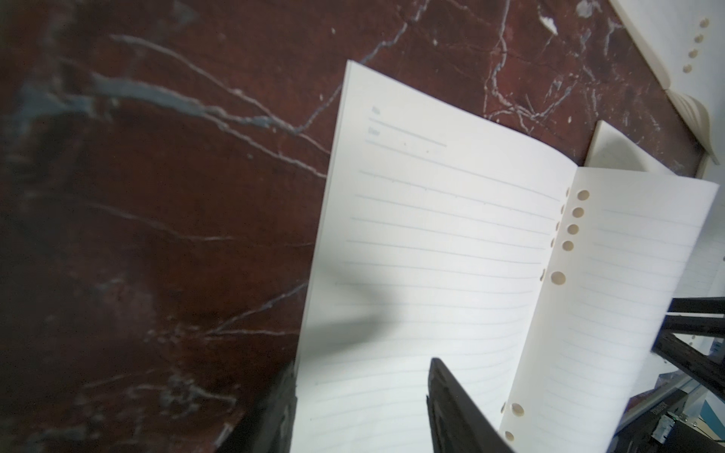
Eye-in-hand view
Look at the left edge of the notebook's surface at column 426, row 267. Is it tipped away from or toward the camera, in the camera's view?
Toward the camera.
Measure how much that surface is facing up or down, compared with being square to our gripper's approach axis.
Up by 13 deg.
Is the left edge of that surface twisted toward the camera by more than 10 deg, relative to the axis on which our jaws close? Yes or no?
Yes.
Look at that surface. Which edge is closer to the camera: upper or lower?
The upper edge.
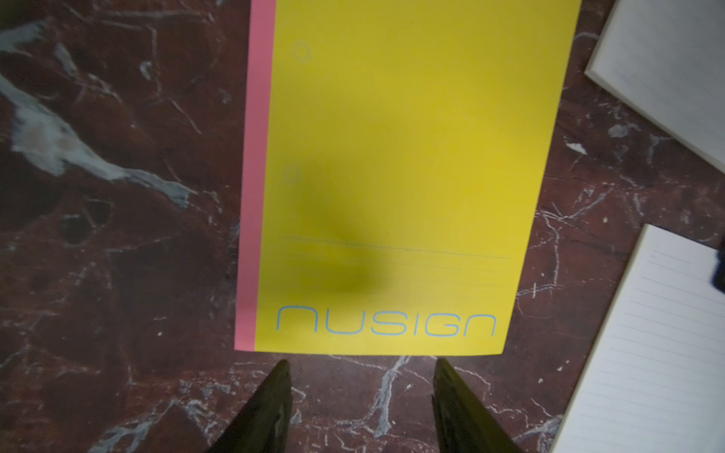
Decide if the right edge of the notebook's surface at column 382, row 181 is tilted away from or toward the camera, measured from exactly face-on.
Away from the camera.
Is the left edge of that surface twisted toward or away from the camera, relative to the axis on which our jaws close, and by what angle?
Toward the camera by 9 deg.
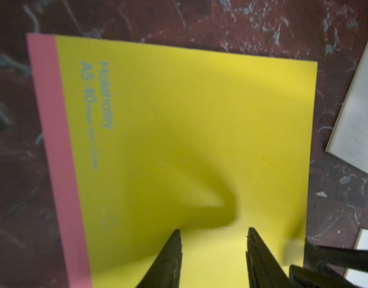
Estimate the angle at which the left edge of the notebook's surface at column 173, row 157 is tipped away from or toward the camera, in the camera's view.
Toward the camera by 4 deg.
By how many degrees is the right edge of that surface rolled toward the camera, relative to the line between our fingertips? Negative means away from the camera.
-17
